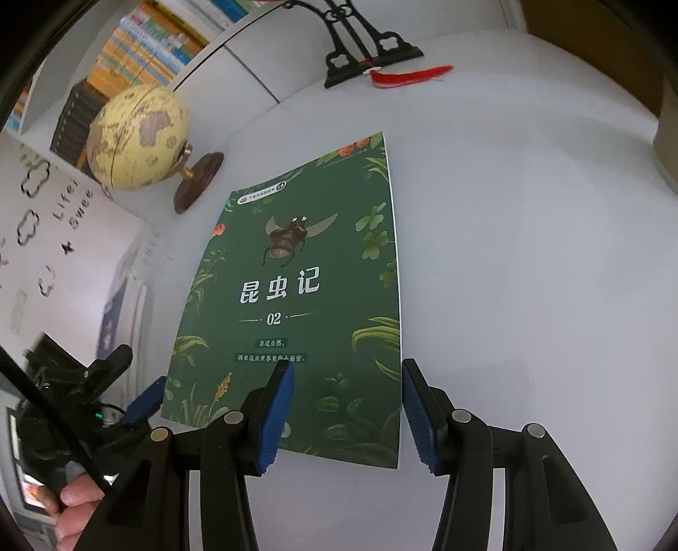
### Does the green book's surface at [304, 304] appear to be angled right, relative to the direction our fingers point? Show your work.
Normal (right, down, forward): (-0.45, -0.43, -0.78)
Fingers: (0.01, -0.17, 0.99)
Result: No

